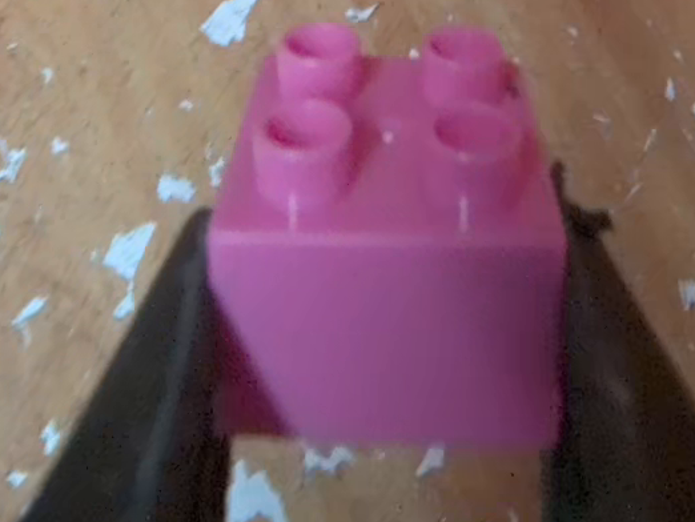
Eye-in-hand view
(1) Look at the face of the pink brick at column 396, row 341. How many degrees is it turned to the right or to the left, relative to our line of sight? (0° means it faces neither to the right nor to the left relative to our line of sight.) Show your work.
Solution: Normal (right, down, forward): (0.01, 0.67, -0.74)
Result: right by 4 degrees
